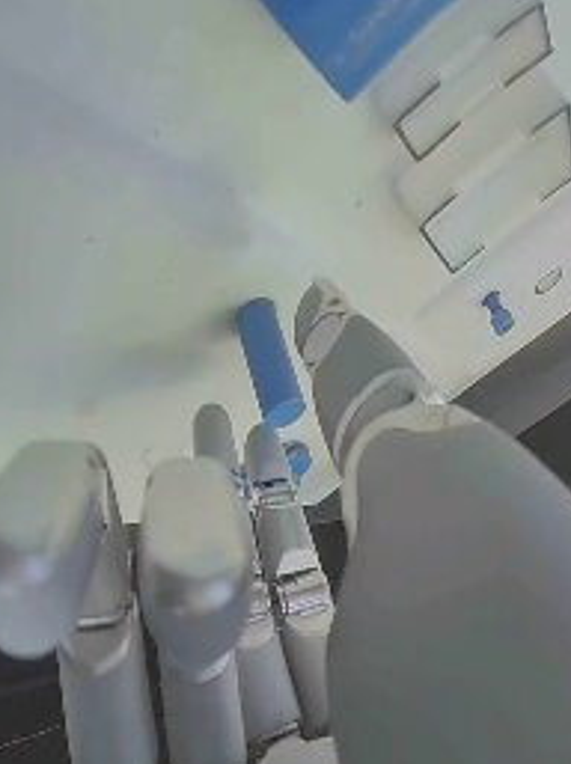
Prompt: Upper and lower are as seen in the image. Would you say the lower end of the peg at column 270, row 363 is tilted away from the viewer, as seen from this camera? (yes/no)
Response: no

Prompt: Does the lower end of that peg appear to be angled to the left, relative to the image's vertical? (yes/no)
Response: no

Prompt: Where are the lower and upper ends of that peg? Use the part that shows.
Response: column 288, row 424 and column 252, row 300

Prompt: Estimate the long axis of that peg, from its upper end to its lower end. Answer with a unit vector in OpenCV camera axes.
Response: x=0.31, y=0.82, z=-0.49

